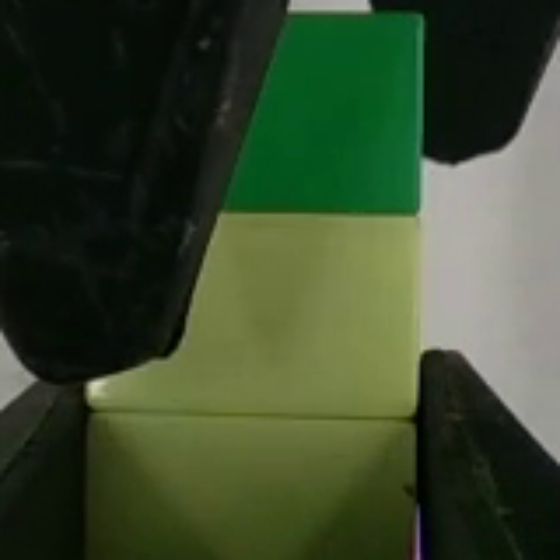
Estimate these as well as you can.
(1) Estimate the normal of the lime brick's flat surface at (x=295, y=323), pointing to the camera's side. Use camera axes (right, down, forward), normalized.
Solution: (-0.06, 0.03, -1.00)
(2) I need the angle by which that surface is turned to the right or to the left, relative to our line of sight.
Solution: to the left by 3 degrees
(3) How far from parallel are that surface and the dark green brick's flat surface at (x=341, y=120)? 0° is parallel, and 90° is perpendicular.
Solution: 2 degrees
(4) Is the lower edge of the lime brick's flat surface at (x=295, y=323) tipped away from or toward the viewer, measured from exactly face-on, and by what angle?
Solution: away from the viewer by 4 degrees
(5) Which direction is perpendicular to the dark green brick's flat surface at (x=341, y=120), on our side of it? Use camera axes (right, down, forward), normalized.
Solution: (-0.04, 0.02, -1.00)
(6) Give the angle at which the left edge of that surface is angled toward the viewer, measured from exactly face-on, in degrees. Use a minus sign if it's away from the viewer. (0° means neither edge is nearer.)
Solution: 0
